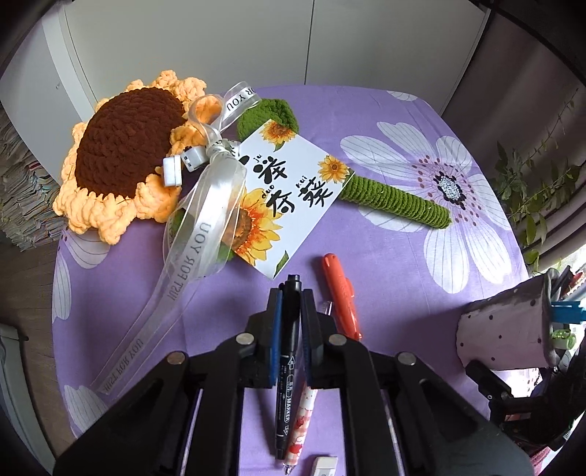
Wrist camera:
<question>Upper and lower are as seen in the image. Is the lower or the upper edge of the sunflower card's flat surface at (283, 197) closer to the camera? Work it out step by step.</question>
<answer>Normal (right, down, forward): [0.12, -0.26, -0.96]
Result: The lower edge</answer>
